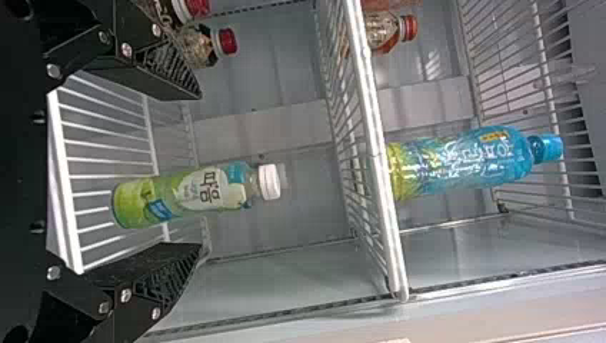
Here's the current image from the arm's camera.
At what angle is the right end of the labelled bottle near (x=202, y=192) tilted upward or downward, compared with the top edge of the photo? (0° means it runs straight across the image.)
11° upward
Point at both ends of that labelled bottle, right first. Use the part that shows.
(x=279, y=177) and (x=113, y=208)
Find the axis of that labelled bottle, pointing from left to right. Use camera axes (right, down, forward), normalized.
x=0.98, y=-0.18, z=0.04
